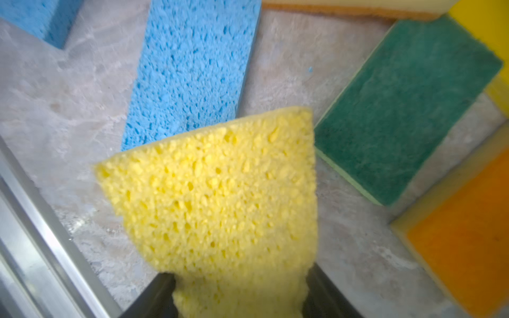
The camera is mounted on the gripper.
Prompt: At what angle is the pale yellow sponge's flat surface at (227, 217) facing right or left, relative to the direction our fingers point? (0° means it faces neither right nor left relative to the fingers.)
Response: right by 1 degree

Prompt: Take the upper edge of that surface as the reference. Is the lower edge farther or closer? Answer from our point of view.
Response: farther

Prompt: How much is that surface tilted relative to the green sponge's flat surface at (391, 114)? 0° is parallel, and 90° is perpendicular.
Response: 16 degrees

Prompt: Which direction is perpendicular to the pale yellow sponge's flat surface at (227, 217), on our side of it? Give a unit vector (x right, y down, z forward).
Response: x=0.10, y=0.26, z=-0.96

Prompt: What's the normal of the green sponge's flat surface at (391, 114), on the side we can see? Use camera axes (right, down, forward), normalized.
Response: x=0.03, y=0.00, z=-1.00

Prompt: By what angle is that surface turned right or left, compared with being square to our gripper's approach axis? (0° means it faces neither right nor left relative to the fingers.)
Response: left by 3 degrees

